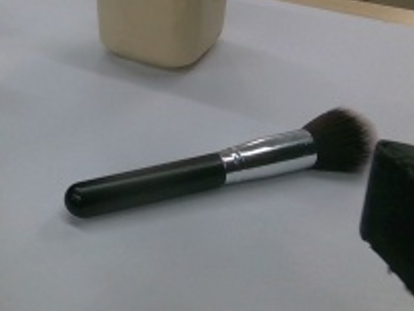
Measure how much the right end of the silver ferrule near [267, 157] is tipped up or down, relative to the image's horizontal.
15° up.

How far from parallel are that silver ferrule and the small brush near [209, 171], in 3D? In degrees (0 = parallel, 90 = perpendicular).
2°.

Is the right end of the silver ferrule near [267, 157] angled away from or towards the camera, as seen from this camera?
Away.

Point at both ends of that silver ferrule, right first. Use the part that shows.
[314, 144] and [223, 169]

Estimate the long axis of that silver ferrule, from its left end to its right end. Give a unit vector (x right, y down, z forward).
[0.91, -0.24, 0.34]

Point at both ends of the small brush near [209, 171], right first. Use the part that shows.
[372, 132] and [66, 204]

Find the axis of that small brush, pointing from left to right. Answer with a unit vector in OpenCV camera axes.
[0.91, -0.22, 0.35]

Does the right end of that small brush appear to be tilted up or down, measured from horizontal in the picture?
Up.

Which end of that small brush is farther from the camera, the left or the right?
Right.

